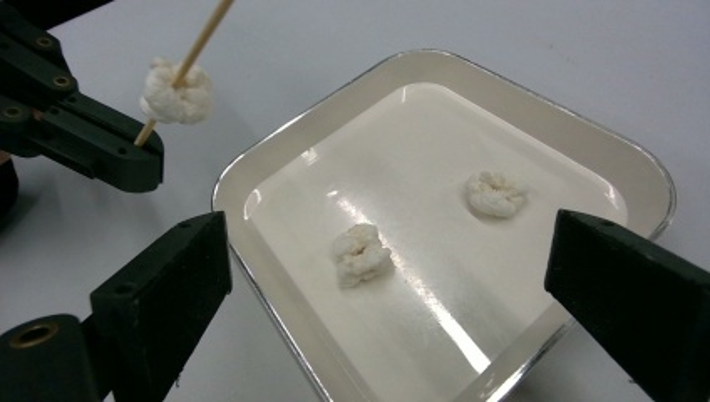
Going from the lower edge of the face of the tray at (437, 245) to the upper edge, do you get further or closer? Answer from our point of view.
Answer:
Further.
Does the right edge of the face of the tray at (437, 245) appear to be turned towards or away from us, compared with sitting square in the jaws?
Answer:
Towards.
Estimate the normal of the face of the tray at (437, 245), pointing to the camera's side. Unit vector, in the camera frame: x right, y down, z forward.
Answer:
[-0.20, -0.57, -0.80]
